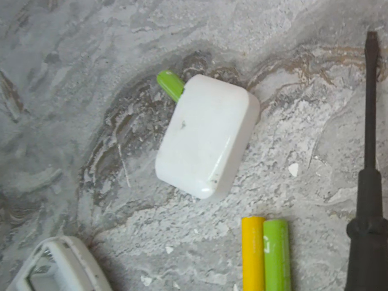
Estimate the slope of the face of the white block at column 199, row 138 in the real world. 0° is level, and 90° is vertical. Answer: 7°
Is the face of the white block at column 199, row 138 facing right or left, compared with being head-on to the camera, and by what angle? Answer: 39° left
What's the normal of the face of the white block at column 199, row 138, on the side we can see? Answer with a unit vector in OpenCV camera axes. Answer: (-0.61, -0.28, -0.74)
